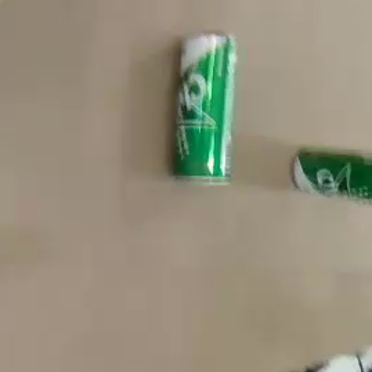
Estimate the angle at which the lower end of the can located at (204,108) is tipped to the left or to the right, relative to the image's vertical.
to the left by 4°
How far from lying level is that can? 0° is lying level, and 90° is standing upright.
1°
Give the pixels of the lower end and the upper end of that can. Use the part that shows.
(200,183) and (209,34)
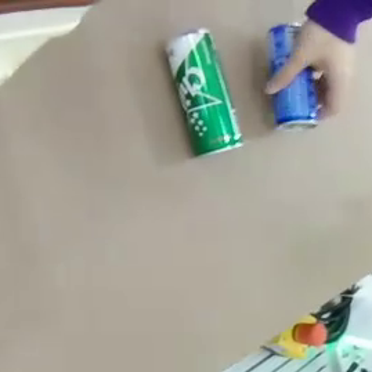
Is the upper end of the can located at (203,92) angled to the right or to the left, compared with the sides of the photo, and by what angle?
to the left by 17°
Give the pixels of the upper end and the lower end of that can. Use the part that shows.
(184,33) and (221,151)
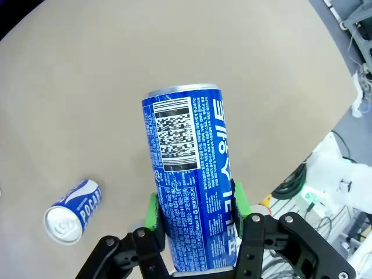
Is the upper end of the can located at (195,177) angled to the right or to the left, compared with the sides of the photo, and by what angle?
to the left by 7°
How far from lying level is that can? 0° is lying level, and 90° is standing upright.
2°
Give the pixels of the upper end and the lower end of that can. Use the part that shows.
(183,85) and (206,270)
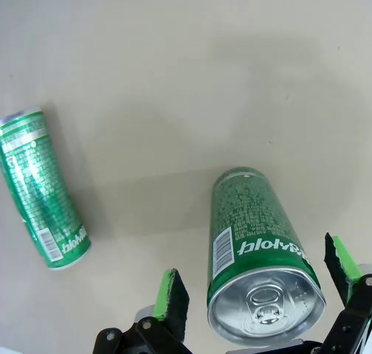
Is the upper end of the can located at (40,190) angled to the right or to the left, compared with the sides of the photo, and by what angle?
to the left by 18°
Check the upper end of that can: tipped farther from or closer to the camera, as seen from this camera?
closer to the camera
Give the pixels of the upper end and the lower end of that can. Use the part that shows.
(20,111) and (71,265)
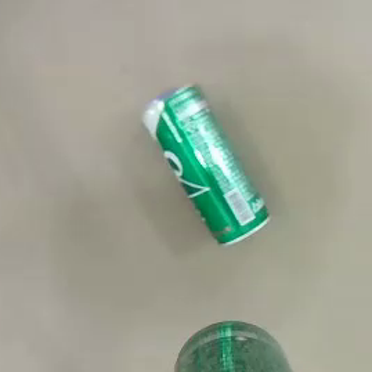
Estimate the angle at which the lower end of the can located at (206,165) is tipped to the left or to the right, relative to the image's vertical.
to the right by 29°
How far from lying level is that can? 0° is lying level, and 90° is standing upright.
2°
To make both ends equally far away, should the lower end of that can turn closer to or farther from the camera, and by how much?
turn it closer to the camera by 2°
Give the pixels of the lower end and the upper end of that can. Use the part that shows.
(245,237) and (166,93)
